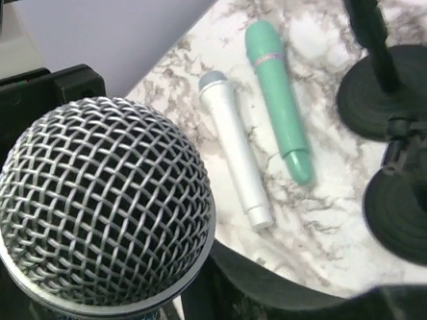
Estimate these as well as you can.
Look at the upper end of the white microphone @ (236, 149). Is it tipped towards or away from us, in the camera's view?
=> Away.
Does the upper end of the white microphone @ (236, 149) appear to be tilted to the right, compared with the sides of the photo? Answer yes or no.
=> No.
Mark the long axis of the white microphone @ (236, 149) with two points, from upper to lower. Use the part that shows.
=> (209, 72) and (263, 228)
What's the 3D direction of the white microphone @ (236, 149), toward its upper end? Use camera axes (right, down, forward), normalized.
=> (-0.26, -0.86, 0.44)
